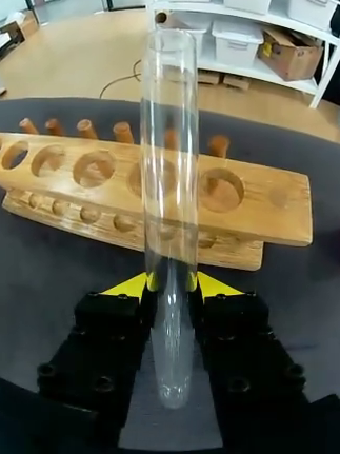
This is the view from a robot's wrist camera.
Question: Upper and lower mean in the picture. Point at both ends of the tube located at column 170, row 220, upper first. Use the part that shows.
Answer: column 169, row 29 and column 175, row 408

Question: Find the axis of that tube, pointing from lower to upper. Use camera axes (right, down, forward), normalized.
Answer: [-0.01, -0.98, -0.21]

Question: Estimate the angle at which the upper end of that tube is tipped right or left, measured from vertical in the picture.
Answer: 1 degree left

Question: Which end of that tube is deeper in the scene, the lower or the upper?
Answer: the lower end

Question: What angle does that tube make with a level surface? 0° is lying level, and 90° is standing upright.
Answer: 30 degrees

